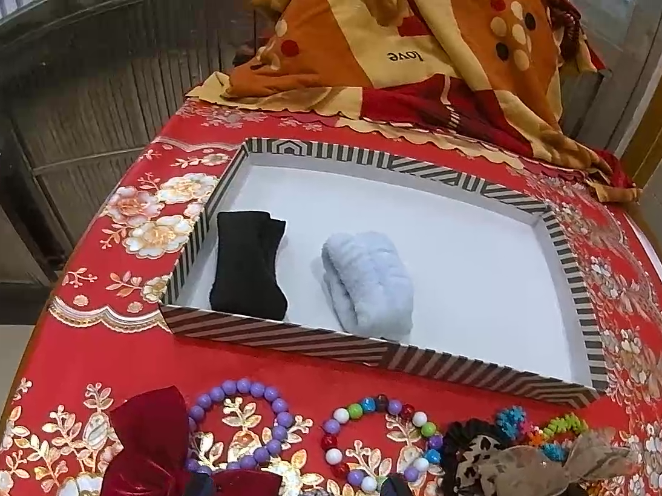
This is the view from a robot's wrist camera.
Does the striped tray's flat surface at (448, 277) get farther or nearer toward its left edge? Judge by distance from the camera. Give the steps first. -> Normal (right, down, forward): x=0.10, y=-0.71, z=-0.69
Result: nearer
